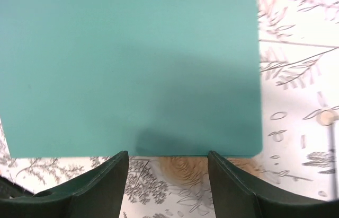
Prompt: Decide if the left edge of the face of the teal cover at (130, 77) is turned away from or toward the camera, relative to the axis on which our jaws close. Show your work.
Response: Normal (right, down, forward): (-0.37, 0.14, -0.92)
Line between the fingertips: (1.00, 0.00, -0.01)
Result: Away

